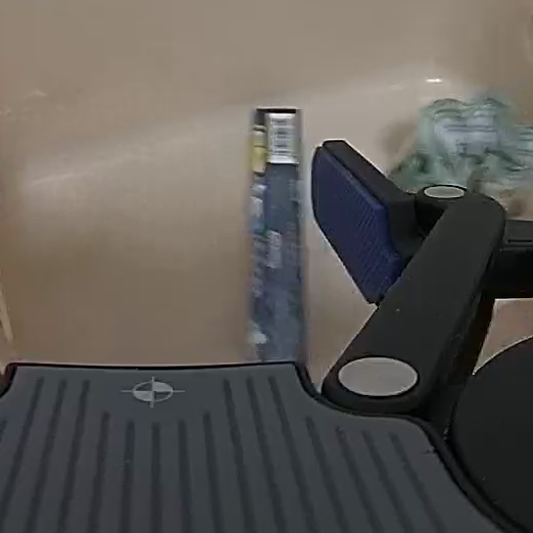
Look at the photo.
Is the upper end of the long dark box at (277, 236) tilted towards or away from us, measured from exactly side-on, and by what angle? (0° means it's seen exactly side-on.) Away from us by 37 deg
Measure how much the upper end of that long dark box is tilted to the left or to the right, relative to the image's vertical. 0 deg
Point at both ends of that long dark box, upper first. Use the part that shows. (274, 108) and (277, 364)
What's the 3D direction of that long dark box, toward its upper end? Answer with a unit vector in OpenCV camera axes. (0.00, -0.84, 0.55)
